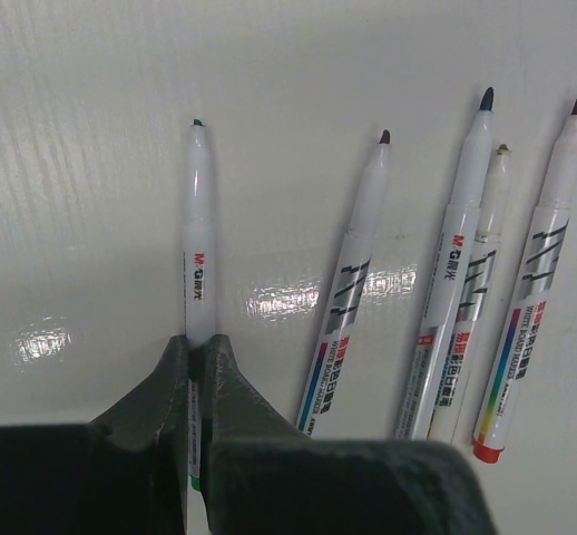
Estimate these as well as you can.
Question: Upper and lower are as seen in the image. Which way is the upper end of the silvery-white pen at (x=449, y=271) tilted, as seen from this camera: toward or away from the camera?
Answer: toward the camera

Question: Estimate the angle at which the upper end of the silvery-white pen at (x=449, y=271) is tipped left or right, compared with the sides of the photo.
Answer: right by 13°

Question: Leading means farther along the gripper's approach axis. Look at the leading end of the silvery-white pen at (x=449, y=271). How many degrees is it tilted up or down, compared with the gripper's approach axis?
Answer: up by 56°

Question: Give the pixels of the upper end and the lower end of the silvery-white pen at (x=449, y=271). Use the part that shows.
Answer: (x=489, y=88) and (x=409, y=441)

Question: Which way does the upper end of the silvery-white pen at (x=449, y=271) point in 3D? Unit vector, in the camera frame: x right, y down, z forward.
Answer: (0.13, -0.97, -0.21)

